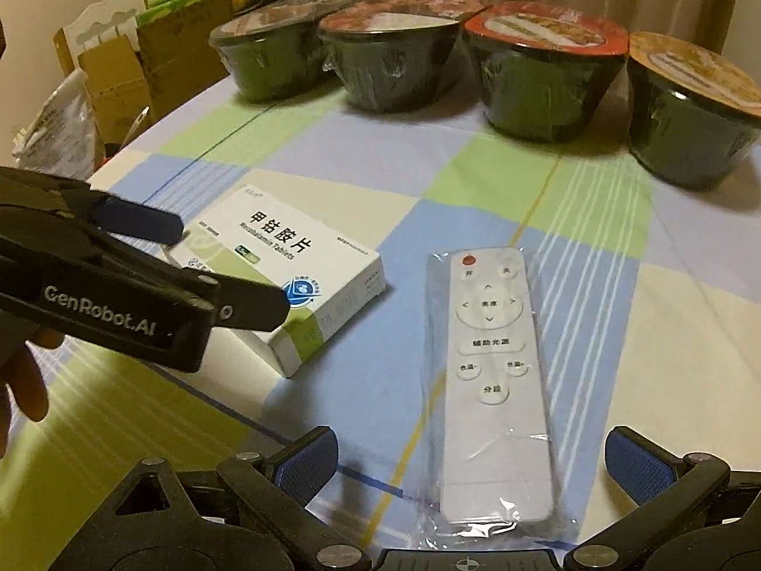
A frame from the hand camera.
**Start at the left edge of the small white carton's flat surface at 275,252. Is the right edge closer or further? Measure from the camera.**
Closer.

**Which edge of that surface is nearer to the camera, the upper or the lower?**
Lower.

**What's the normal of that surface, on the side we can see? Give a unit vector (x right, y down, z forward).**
(-0.10, -0.68, -0.73)

